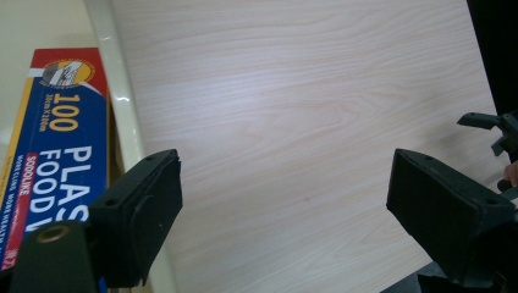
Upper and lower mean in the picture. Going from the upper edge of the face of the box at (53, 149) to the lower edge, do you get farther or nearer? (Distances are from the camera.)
Nearer
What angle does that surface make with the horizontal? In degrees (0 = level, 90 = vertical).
34 degrees
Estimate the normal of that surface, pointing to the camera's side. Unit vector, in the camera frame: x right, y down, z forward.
[0.16, -0.59, -0.79]
